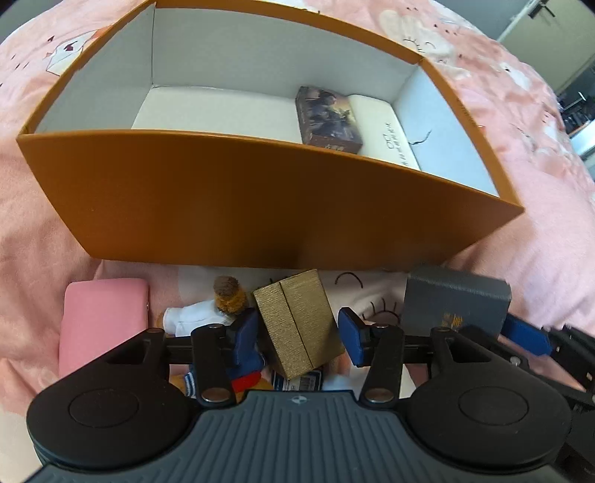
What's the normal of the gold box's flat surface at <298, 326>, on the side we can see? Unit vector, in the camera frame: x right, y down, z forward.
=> x=0.32, y=-0.28, z=-0.90
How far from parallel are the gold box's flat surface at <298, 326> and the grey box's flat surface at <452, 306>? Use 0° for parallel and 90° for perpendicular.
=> 63°
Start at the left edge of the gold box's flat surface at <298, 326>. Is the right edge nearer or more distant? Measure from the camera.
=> more distant
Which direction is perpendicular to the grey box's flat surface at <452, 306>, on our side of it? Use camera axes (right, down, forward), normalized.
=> x=-0.59, y=0.20, z=-0.78
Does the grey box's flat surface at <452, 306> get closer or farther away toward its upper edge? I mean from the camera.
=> closer
